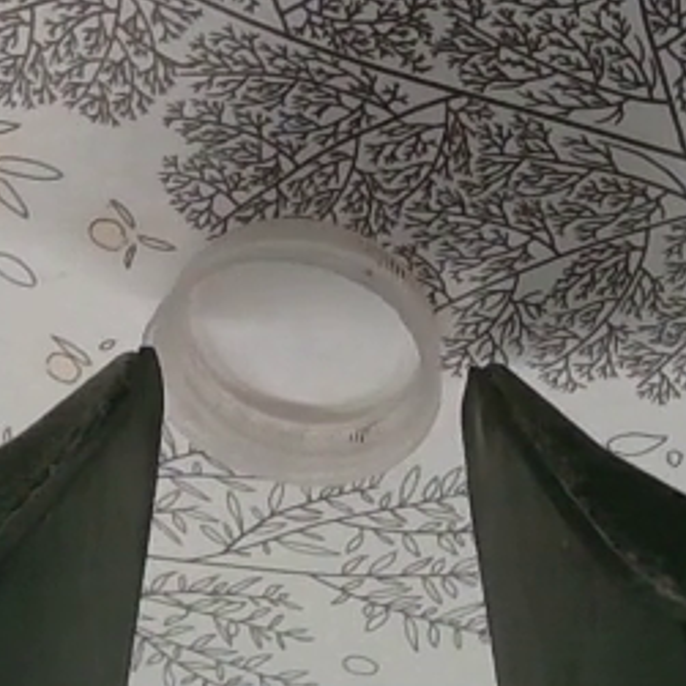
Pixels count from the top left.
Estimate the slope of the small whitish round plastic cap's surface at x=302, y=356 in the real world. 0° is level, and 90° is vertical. 3 degrees.
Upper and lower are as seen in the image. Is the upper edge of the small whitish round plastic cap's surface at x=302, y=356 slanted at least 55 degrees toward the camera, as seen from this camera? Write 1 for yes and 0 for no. 0
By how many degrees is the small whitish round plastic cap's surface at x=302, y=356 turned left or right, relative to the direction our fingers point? 9 degrees left.
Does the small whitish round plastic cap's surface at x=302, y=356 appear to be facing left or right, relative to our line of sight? Left.
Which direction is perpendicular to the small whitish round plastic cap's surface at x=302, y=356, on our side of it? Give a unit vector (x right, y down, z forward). (-0.14, 0.57, -0.81)
